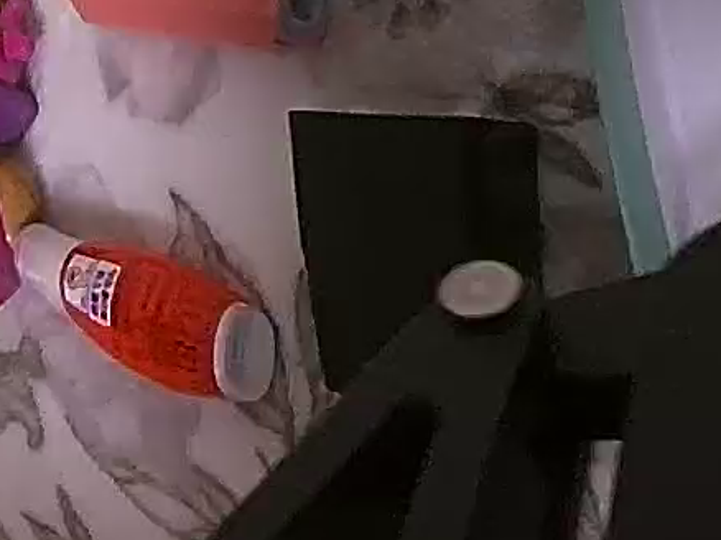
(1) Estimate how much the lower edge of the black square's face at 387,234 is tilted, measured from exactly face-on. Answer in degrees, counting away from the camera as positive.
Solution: 6
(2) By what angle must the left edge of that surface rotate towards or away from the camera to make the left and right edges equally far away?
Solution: turn it towards the camera by 30 degrees
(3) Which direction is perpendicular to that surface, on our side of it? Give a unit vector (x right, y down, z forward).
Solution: x=-0.53, y=0.13, z=-0.84
